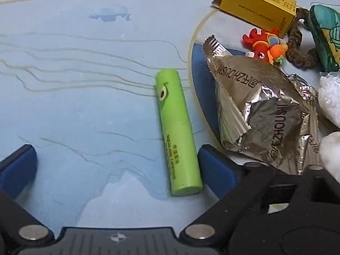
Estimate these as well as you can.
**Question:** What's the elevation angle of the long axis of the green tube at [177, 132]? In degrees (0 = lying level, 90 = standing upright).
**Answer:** 0 degrees.

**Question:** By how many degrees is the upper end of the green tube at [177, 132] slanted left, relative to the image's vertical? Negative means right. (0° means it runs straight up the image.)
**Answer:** 11

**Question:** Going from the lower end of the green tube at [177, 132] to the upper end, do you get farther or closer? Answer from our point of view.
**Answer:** Farther.

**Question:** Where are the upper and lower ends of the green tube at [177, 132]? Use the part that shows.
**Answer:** [165, 69] and [188, 195]

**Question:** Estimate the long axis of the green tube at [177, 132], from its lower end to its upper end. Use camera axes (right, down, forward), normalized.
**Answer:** [-0.16, -0.87, 0.48]

